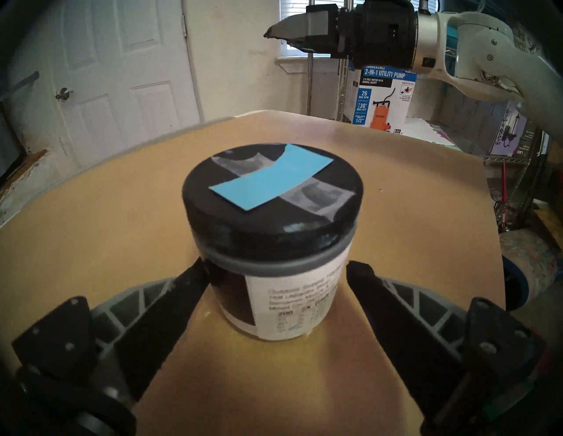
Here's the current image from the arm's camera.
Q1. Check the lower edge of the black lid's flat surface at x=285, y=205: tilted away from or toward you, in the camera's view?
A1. toward

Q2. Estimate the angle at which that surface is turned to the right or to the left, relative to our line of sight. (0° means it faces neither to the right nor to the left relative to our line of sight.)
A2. 2° right

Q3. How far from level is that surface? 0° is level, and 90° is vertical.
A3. 1°

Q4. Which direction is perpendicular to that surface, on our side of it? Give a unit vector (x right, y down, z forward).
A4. x=0.01, y=-0.75, z=-0.66

